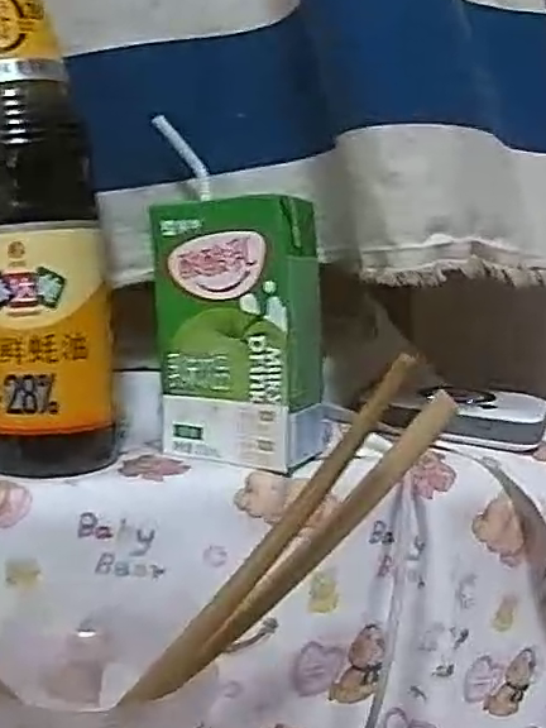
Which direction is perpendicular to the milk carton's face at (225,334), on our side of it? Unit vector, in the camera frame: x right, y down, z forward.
x=-0.43, y=0.09, z=-0.90
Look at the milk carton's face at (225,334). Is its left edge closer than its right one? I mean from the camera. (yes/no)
No
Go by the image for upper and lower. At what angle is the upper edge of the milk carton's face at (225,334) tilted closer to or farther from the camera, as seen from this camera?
Closer to the camera by 4 degrees
